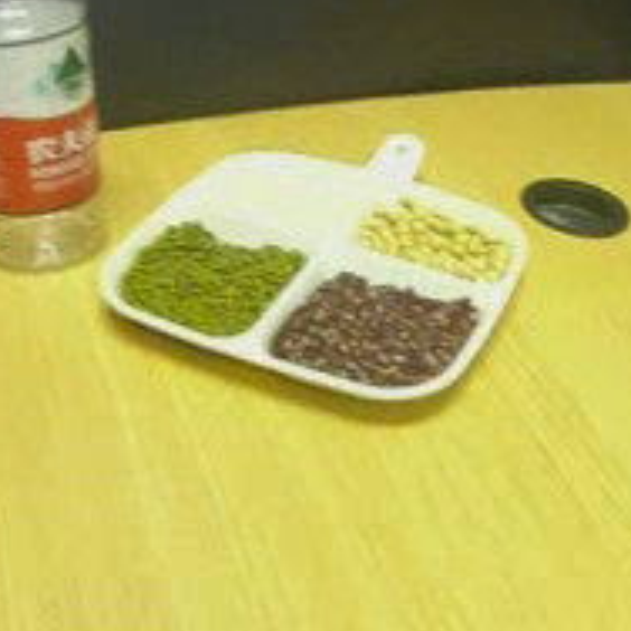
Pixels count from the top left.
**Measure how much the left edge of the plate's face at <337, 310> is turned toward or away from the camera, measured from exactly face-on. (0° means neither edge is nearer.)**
4° toward

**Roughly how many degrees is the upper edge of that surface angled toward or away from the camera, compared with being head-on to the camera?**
50° away

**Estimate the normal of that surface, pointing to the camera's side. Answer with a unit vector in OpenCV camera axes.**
x=0.03, y=-0.76, z=-0.65

